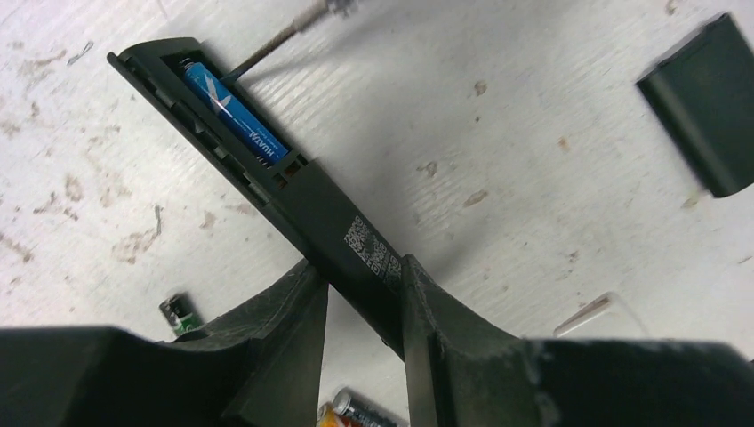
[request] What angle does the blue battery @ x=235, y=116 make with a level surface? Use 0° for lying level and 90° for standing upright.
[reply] 1°
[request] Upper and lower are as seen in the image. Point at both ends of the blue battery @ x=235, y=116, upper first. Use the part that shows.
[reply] x=186, y=66 and x=279, y=160
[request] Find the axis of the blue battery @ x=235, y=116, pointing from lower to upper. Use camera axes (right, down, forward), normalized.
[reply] (-0.67, -0.70, -0.24)
